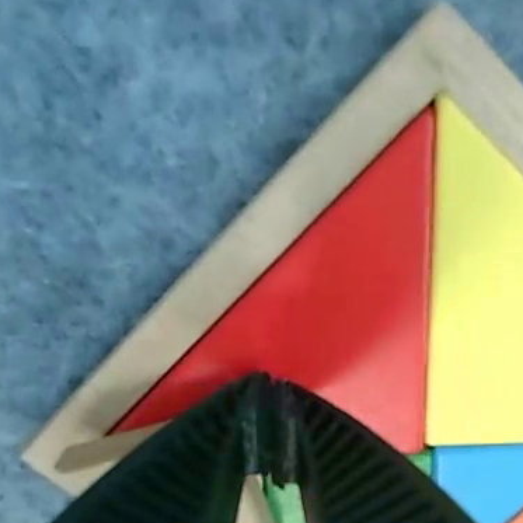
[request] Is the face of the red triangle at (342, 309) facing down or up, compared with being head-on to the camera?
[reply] down
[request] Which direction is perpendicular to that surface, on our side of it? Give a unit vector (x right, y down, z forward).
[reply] [-0.09, 0.31, -0.95]
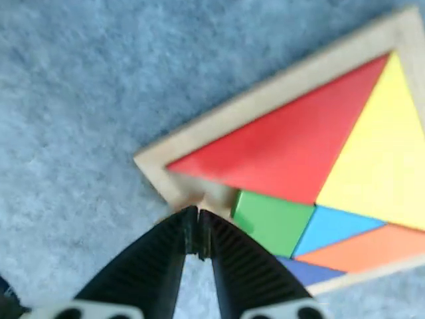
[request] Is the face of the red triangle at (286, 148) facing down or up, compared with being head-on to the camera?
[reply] down
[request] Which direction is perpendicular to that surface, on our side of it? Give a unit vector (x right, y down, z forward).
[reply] [-0.11, 0.49, -0.87]
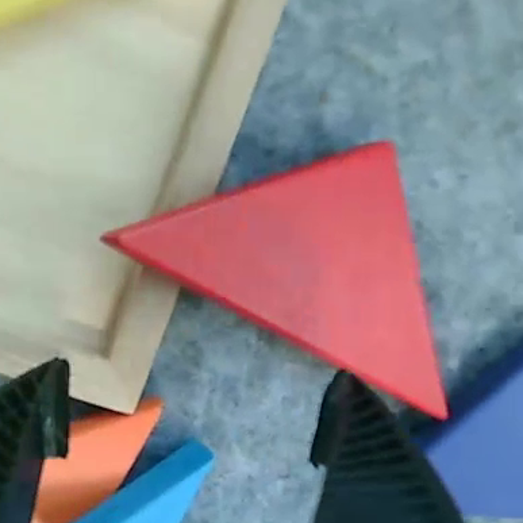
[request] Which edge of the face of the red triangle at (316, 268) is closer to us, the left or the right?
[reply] left
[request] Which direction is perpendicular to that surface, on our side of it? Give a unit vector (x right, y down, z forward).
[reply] [0.49, 0.07, -0.87]
